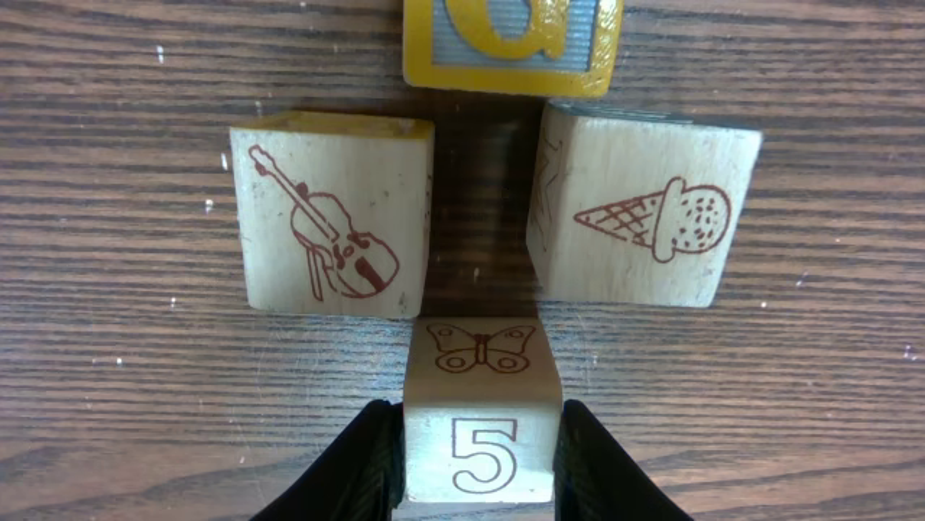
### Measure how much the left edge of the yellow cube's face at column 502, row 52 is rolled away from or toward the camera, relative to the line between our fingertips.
toward the camera by 1 degree

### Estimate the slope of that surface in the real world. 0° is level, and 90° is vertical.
1 degree

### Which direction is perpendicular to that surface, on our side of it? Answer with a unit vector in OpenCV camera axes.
(0.01, 0.37, -0.93)

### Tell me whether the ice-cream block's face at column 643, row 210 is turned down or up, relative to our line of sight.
down

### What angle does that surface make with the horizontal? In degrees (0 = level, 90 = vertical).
0 degrees

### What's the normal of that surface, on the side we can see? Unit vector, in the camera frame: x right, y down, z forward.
(0.00, 0.38, -0.93)

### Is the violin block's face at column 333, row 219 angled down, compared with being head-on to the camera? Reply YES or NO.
YES

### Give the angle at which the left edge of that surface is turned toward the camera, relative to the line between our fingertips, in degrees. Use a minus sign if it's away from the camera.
2

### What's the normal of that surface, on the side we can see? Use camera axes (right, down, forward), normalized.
(0.02, 0.37, -0.93)

